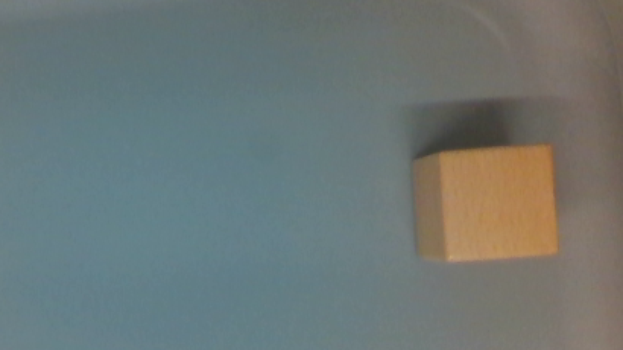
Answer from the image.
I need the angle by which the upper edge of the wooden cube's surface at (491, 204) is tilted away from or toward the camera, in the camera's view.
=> 1° away from the camera
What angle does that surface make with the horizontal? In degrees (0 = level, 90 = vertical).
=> 0°
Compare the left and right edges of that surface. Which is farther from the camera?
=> the right edge
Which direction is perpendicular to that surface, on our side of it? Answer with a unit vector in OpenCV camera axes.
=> (0.14, -0.05, -0.99)
